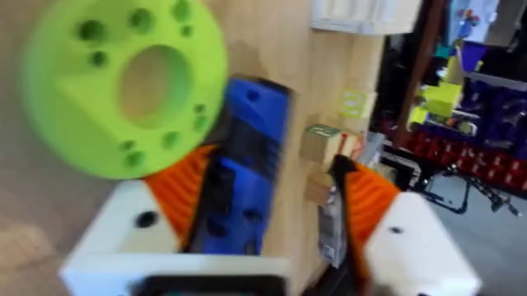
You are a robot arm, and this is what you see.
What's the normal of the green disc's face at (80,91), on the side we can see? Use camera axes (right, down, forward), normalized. x=0.76, y=0.36, z=-0.54
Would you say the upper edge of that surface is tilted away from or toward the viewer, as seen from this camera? toward
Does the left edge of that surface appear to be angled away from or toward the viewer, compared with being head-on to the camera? toward
